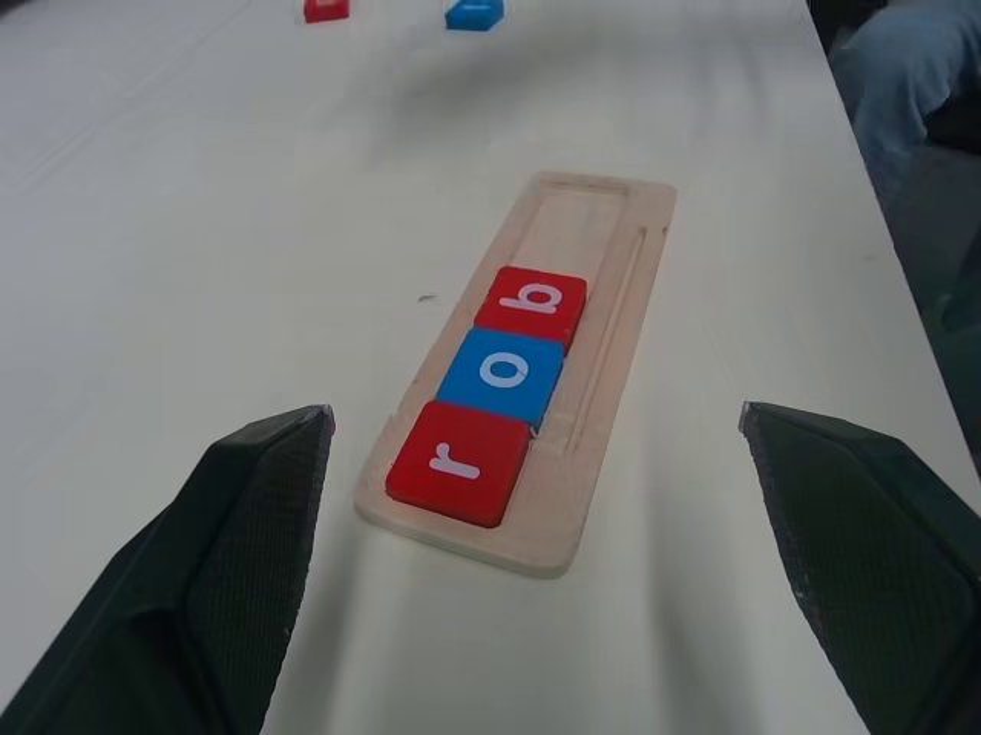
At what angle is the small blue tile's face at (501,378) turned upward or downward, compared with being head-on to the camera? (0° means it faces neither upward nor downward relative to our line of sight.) up by 41°
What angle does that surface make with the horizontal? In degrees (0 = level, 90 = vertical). 3°
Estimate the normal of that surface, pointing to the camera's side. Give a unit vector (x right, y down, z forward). x=-0.02, y=-0.67, z=-0.74
